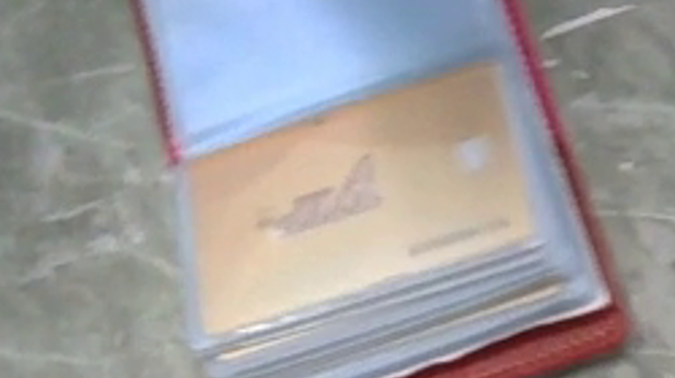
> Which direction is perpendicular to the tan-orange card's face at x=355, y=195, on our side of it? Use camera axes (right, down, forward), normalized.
x=-0.37, y=-0.51, z=-0.78
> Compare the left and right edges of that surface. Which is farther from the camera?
The left edge.
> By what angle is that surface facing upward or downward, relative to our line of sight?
32 deg upward.
